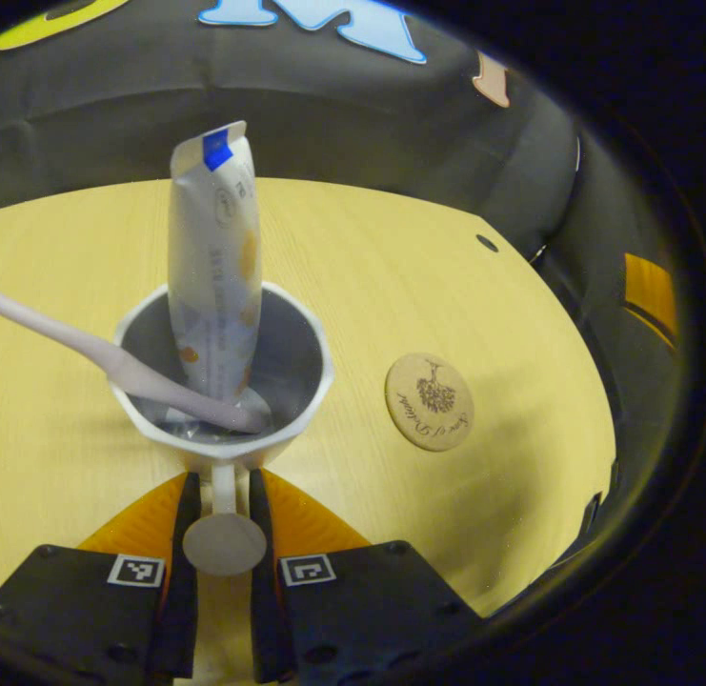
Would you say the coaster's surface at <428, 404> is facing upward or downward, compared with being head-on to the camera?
upward
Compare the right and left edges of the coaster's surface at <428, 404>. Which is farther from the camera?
the right edge
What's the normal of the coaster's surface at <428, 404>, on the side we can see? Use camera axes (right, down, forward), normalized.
x=0.39, y=-0.55, z=-0.74
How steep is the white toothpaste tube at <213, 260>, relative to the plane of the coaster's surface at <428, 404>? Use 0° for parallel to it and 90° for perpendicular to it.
72°
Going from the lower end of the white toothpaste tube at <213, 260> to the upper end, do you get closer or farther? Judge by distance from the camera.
closer
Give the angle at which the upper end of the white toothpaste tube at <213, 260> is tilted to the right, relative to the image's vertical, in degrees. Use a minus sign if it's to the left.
0
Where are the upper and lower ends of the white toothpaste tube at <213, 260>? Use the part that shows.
<213, 120> and <213, 401>
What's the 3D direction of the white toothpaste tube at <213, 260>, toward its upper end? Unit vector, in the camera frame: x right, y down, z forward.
x=0.28, y=-0.79, z=-0.55
